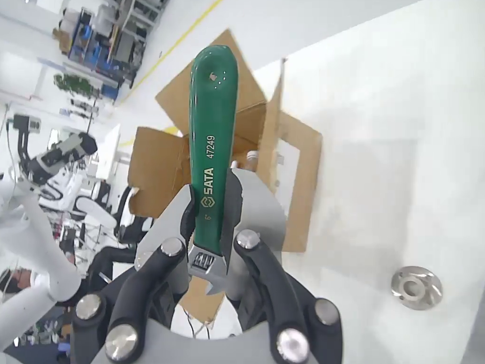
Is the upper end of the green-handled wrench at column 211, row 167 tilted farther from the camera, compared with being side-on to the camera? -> no
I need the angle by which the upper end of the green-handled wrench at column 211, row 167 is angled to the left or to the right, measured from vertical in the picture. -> right by 4°
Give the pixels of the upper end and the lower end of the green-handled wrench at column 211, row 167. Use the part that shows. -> column 218, row 45 and column 204, row 280
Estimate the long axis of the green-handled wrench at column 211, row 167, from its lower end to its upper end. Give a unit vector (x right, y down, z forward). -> [0.12, -0.89, -0.43]
